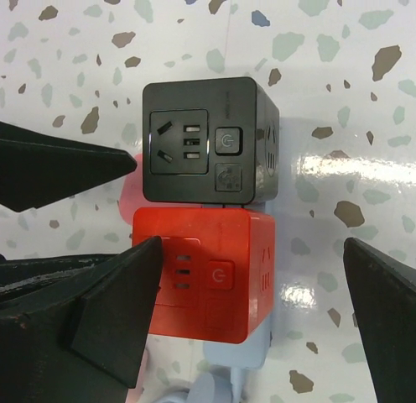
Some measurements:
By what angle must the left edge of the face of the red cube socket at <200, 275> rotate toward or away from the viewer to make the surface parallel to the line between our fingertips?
turn it 11 deg toward the viewer
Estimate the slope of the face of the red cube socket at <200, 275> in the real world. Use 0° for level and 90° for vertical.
4 deg
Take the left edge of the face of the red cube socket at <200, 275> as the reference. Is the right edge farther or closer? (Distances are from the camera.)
closer
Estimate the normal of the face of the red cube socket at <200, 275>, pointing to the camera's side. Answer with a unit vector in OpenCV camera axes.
(-0.34, -0.02, -0.94)
